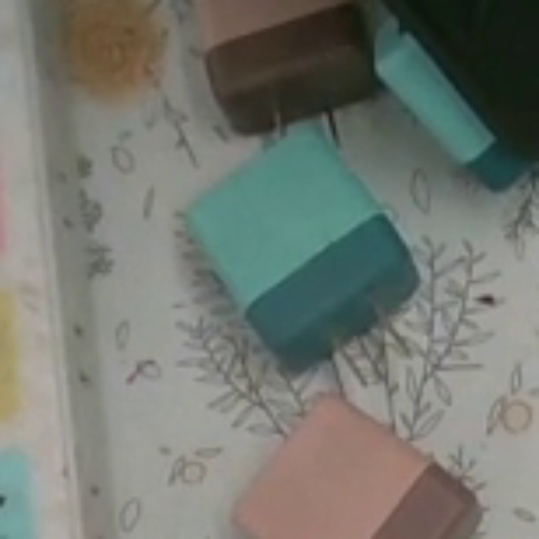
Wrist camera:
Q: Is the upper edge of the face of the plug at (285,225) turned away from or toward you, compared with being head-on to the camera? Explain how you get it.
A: Normal (right, down, forward): (-0.27, -0.37, -0.89)
Result: away from me
